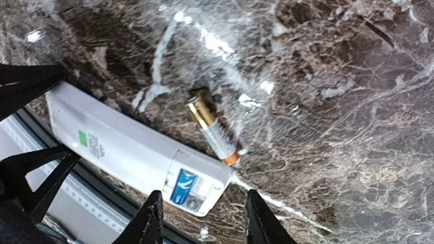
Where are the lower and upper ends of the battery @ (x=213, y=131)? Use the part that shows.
(x=235, y=163) and (x=191, y=99)
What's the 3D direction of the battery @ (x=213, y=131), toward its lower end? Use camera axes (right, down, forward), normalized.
[0.51, 0.76, 0.41]
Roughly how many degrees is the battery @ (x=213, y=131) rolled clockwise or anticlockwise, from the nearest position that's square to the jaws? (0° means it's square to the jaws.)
31° anticlockwise
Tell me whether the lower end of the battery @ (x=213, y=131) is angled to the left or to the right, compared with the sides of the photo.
right
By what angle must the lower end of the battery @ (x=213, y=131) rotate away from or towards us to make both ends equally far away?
turn it 26° towards us
